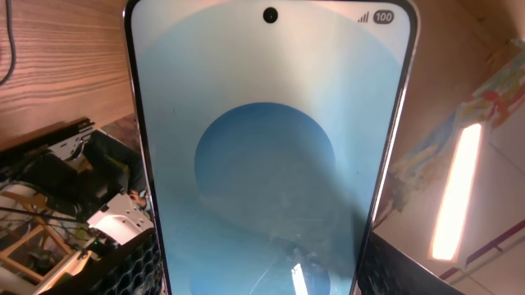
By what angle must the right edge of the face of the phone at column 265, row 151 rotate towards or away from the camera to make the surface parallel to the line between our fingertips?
0°

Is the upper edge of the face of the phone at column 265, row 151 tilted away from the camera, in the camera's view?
nope

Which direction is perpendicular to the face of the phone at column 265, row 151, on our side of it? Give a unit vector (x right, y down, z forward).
[-0.01, 0.38, -0.92]

